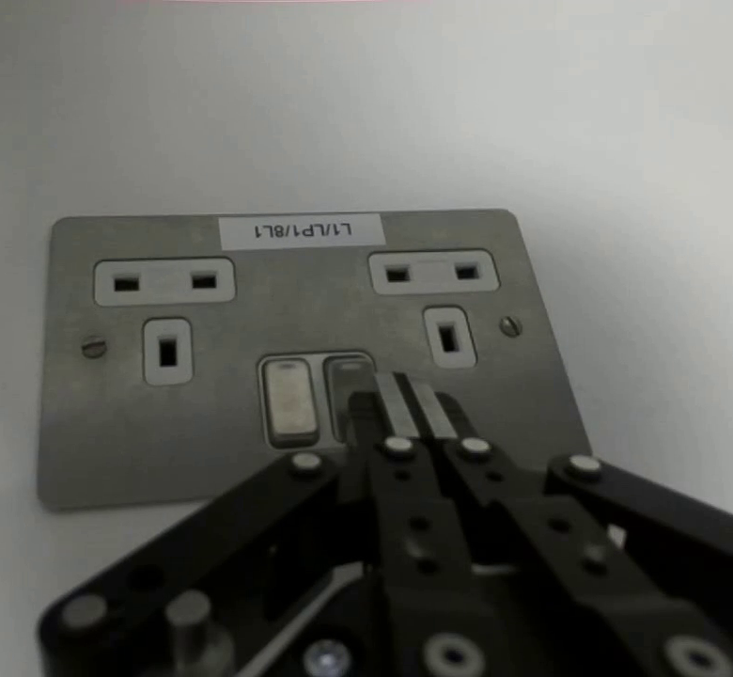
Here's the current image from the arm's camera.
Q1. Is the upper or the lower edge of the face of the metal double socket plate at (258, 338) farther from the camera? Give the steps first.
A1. Normal (right, down, forward): [0.23, -0.44, -0.87]
Result: upper

